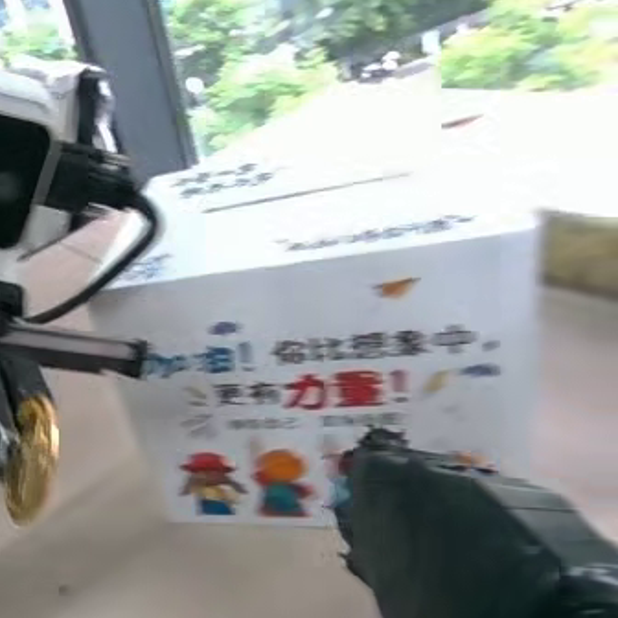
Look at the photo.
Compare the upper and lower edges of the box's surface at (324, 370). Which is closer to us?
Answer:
the upper edge
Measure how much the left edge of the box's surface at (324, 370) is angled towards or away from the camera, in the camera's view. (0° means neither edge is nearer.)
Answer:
away from the camera by 5 degrees
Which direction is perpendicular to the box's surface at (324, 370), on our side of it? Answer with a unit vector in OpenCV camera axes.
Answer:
x=-0.08, y=0.49, z=-0.87
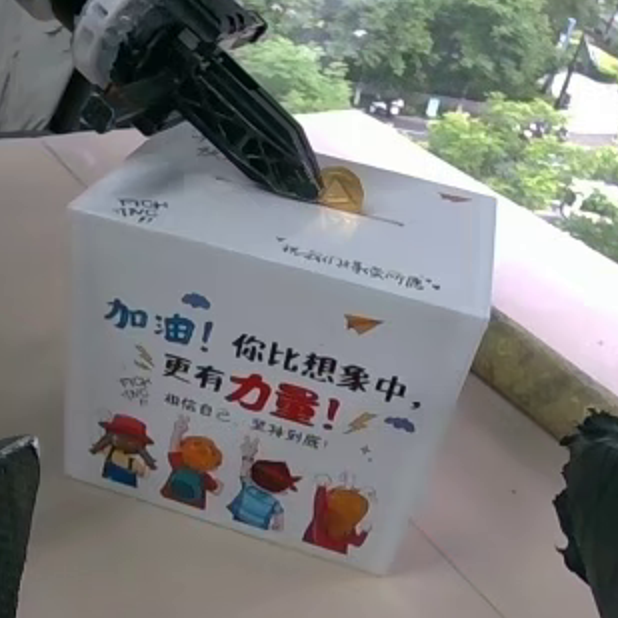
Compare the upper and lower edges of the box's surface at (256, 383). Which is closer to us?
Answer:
the upper edge
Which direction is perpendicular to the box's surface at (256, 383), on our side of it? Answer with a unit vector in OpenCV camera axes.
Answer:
x=-0.18, y=0.43, z=-0.88
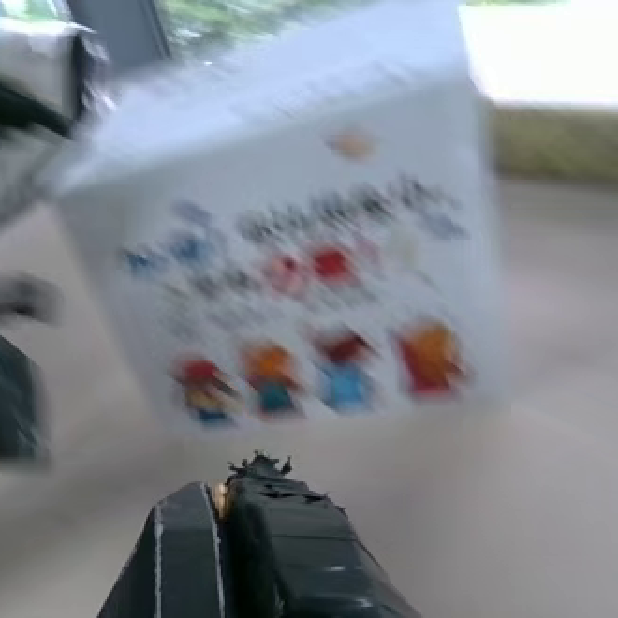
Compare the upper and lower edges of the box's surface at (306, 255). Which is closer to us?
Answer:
the upper edge
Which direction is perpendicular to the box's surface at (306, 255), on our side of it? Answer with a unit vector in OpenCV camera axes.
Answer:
x=-0.08, y=0.51, z=-0.85
